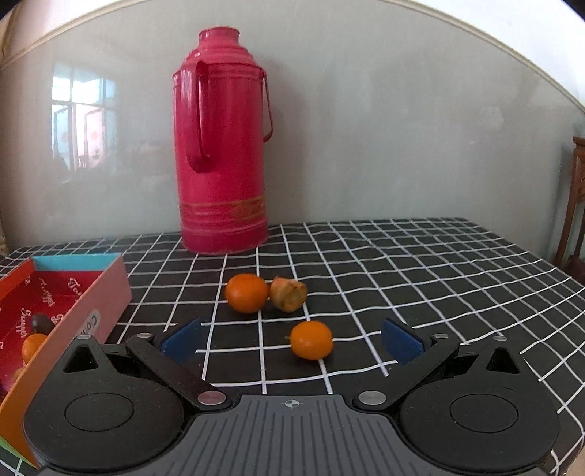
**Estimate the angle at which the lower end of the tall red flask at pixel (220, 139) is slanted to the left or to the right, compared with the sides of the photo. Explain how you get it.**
Ends: lower (224, 254); upper (225, 26)
Result: 0 degrees.

